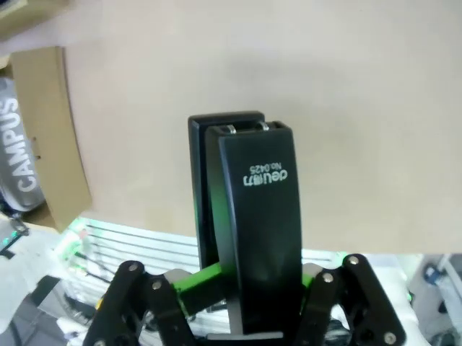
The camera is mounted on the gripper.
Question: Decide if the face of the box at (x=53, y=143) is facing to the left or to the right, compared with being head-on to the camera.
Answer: Right.

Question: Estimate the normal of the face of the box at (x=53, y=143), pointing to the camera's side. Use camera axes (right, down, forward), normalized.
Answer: (0.98, 0.02, -0.19)

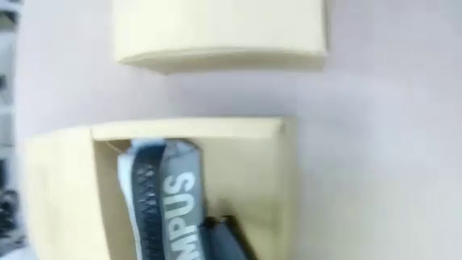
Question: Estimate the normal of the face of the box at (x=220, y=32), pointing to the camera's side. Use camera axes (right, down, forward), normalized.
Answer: (-0.26, 0.05, -0.96)

